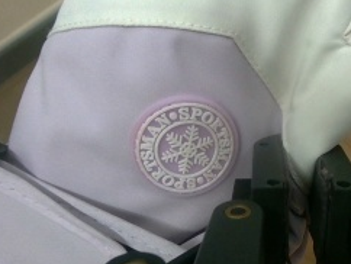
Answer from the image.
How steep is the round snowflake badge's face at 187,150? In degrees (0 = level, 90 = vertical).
48 deg
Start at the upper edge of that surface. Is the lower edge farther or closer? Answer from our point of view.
Farther
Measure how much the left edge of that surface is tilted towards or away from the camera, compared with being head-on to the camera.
Away by 2 deg
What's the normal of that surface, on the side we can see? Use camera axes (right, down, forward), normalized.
[-0.07, 0.21, -0.98]
